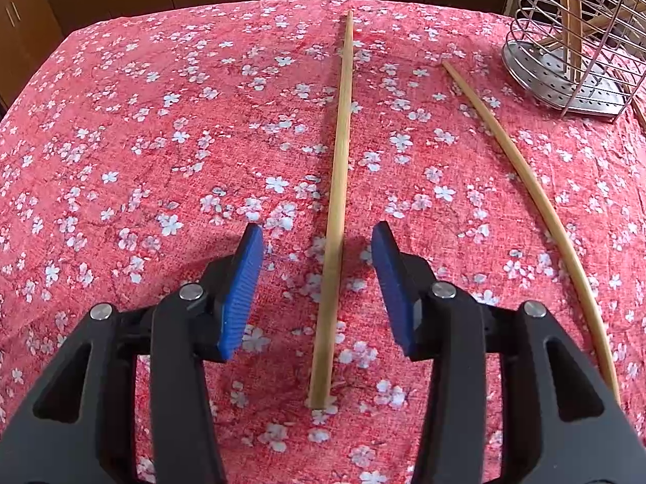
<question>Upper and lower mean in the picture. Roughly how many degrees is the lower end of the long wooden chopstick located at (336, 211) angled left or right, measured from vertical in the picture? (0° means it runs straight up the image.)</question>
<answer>left by 5 degrees</answer>
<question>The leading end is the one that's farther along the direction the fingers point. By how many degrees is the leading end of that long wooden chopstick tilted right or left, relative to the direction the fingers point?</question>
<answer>right by 7 degrees</answer>
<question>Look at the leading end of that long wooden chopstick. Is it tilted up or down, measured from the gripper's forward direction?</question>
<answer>up</answer>
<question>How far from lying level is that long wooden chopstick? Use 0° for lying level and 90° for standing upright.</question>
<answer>0 degrees</answer>
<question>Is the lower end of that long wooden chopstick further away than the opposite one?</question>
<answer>no</answer>
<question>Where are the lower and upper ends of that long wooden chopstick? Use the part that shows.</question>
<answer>(317, 409) and (350, 10)</answer>
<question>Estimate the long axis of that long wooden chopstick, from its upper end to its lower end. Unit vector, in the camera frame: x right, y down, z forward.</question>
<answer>[-0.09, 0.92, -0.37]</answer>
